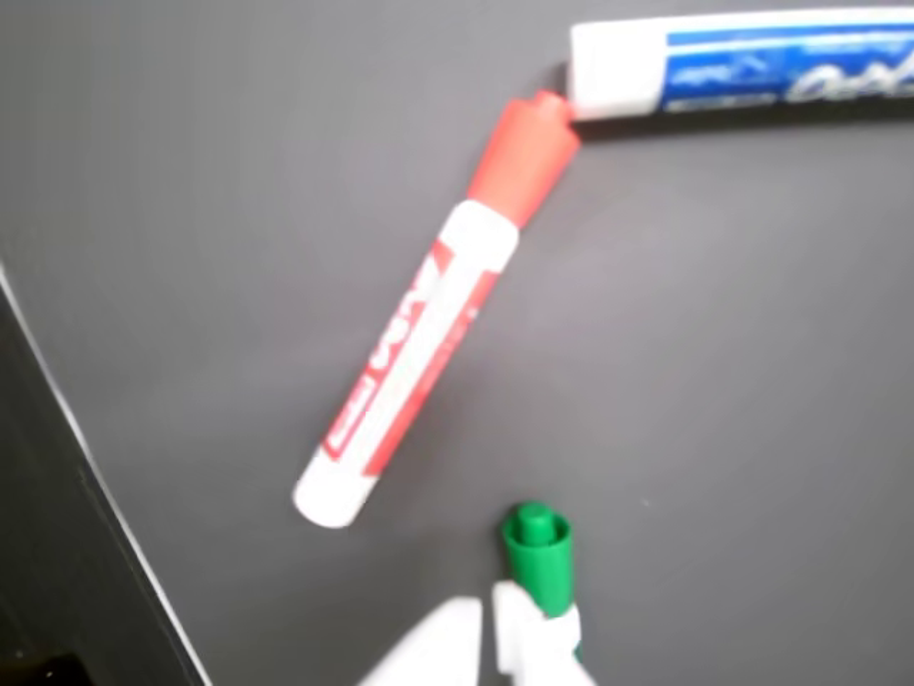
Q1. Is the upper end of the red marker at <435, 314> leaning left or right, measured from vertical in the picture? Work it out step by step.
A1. Ends: upper <558, 95>; lower <317, 523>
Result: Right.

